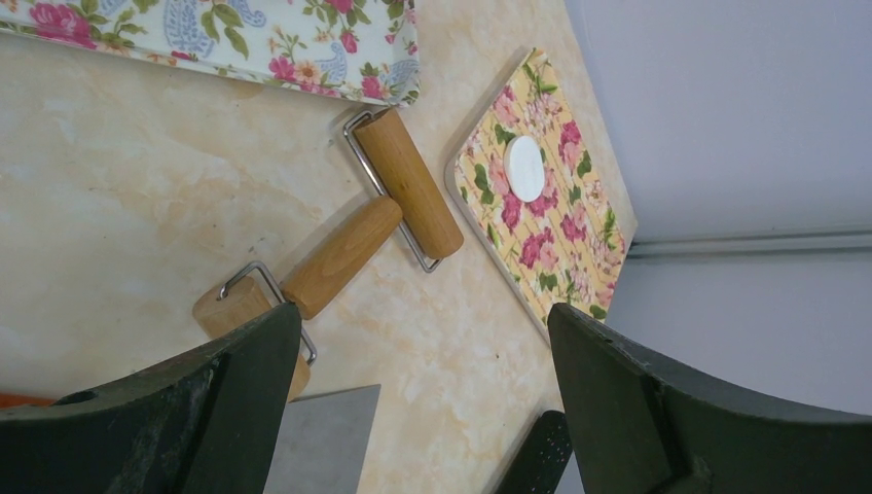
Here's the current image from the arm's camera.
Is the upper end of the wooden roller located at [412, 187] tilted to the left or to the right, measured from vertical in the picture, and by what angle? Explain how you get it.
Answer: Ends: upper [372, 116]; lower [449, 254]
Result: 29 degrees left
